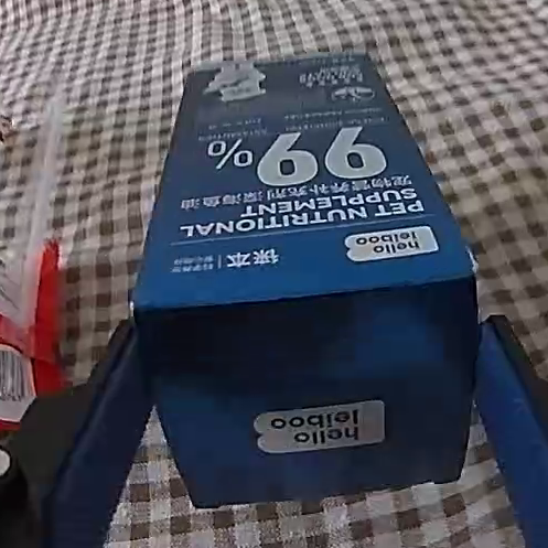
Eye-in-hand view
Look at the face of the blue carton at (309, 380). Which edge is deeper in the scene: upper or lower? Lower
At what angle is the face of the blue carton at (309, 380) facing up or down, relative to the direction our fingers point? Down by 5 degrees
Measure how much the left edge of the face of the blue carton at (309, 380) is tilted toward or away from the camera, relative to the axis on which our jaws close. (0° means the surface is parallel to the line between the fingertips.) Toward by 2 degrees
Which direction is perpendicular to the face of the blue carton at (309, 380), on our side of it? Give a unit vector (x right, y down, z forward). [-0.01, 0.50, -0.87]
